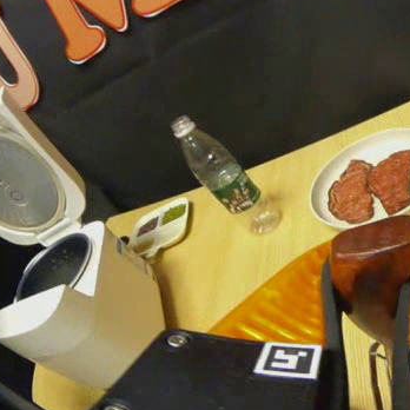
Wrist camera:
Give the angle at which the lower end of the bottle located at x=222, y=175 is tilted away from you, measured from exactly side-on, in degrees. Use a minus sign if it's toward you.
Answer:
18
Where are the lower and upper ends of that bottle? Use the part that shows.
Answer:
x=273, y=227 and x=175, y=119
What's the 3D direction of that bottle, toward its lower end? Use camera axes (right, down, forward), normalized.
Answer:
[0.62, 0.71, 0.32]
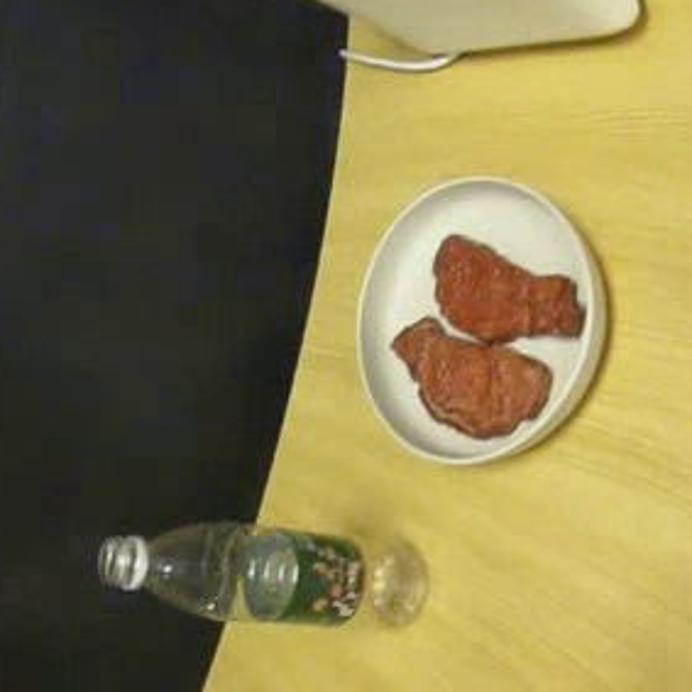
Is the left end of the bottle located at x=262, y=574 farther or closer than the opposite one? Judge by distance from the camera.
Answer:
Closer
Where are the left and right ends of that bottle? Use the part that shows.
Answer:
x=98, y=560 and x=424, y=590
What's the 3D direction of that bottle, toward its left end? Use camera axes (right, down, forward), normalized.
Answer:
[-0.88, -0.17, -0.45]
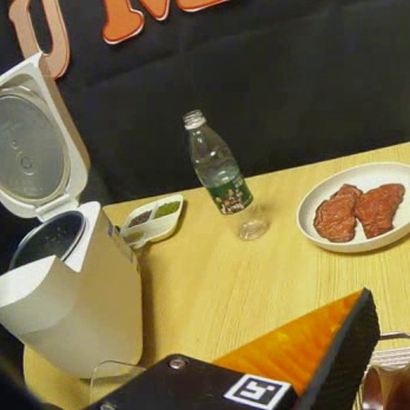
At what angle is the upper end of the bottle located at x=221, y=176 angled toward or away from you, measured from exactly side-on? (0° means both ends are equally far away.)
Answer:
Toward by 16°
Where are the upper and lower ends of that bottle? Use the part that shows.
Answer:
x=191, y=112 and x=257, y=237
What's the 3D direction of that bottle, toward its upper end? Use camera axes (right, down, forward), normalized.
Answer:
[-0.46, -0.83, -0.31]
